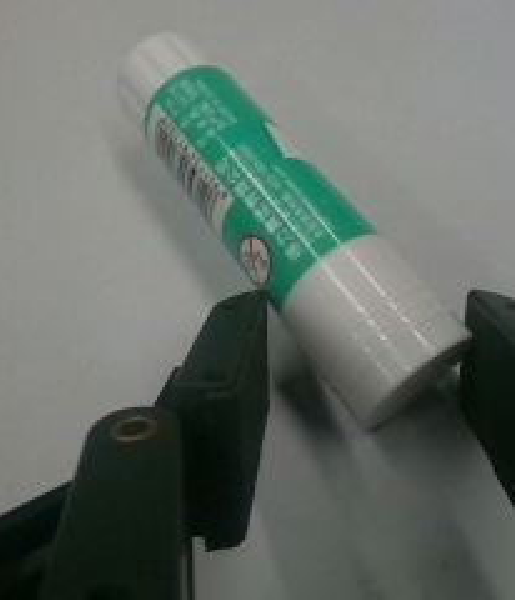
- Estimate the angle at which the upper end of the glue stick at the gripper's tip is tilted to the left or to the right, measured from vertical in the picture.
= 39 degrees left
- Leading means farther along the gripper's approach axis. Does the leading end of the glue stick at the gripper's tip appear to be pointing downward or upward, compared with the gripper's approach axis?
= Up
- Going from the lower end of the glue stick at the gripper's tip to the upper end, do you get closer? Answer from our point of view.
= No
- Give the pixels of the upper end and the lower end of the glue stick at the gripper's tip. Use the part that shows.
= <137, 46> and <422, 393>
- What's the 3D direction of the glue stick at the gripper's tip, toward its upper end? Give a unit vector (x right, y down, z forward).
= [-0.57, -0.75, 0.34]
